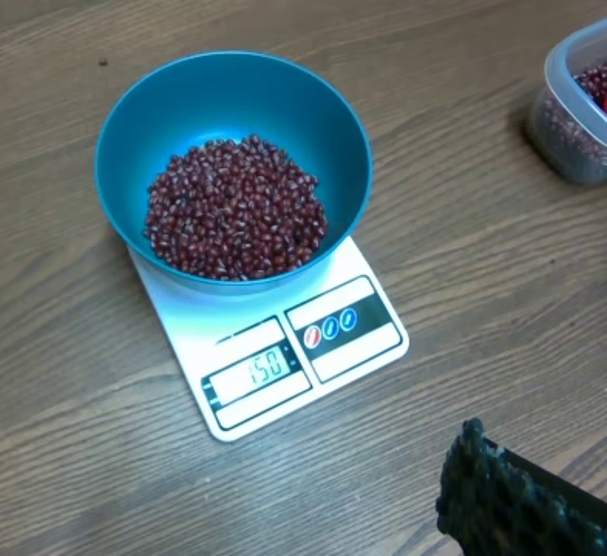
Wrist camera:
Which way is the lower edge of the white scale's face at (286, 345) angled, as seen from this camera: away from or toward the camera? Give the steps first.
Normal (right, down, forward): (0.20, -0.29, -0.94)
Result: toward
